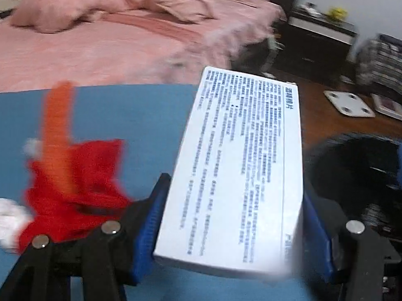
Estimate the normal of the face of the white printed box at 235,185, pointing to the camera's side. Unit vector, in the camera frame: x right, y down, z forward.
[0.06, -0.50, -0.86]
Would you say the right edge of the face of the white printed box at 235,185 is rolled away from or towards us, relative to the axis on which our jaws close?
away
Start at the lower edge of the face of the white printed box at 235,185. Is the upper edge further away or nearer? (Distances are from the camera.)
further away
